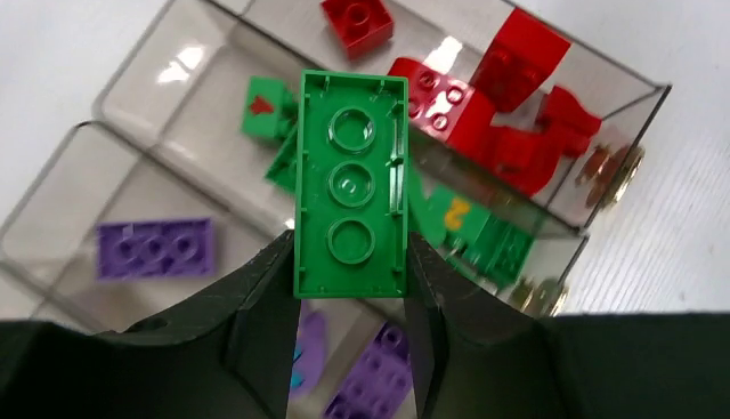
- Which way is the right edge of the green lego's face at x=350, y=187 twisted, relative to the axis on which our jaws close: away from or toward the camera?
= away
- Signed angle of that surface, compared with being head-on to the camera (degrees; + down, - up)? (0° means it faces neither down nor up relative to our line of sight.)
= -10
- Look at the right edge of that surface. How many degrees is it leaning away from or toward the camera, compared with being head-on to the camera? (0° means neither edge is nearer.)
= 10 deg away
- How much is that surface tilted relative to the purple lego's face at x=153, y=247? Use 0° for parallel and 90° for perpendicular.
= 13 deg
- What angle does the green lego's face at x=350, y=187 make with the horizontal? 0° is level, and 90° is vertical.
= 14 deg
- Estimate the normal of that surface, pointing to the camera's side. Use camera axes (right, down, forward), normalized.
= (0.21, -0.12, -0.97)
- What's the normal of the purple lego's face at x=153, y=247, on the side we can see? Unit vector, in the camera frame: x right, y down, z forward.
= (0.00, -0.04, -1.00)
